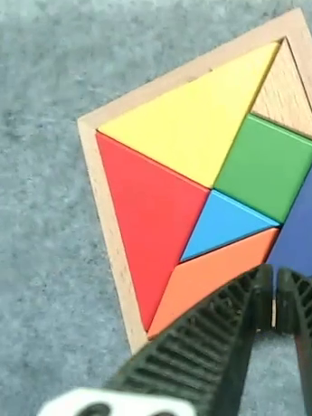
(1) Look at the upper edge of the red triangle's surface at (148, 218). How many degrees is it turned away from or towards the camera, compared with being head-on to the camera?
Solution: away by 3°
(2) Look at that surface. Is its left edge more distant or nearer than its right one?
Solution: more distant
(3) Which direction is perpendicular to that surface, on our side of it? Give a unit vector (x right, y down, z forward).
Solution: (-0.59, -0.07, -0.81)
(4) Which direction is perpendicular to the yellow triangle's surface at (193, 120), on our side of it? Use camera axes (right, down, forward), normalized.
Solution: (-0.57, -0.08, -0.82)
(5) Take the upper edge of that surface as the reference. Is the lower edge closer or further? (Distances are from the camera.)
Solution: closer
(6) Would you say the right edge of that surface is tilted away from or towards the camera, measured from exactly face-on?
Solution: towards
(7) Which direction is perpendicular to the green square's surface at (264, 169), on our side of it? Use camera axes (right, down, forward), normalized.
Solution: (-0.57, -0.08, -0.82)
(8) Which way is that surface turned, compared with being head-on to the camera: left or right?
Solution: left
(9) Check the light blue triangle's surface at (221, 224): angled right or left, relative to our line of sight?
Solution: left
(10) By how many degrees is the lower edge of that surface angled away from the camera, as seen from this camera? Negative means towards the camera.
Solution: -2
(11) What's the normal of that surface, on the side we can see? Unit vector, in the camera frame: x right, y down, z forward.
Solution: (-0.58, -0.06, -0.81)
